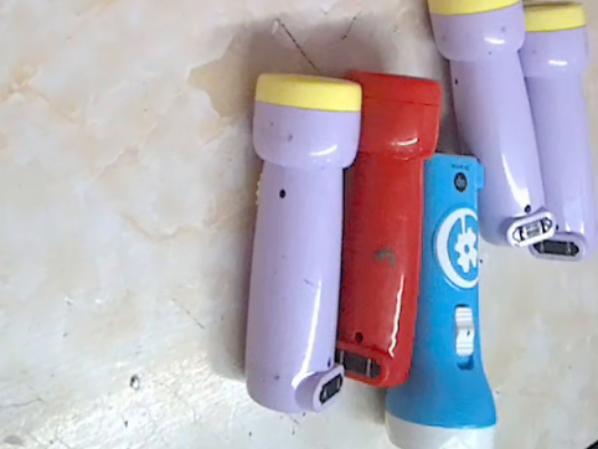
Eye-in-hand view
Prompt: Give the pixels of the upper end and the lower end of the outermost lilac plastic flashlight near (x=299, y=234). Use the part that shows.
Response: (x=313, y=76) and (x=283, y=413)

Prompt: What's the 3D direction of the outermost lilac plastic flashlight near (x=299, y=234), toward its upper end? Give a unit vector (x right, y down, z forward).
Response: (0.11, -0.97, -0.22)

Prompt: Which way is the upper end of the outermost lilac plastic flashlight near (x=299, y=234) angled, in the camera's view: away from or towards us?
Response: Towards.

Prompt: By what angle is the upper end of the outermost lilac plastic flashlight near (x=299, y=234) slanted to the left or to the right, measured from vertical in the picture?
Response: Right by 5 deg.

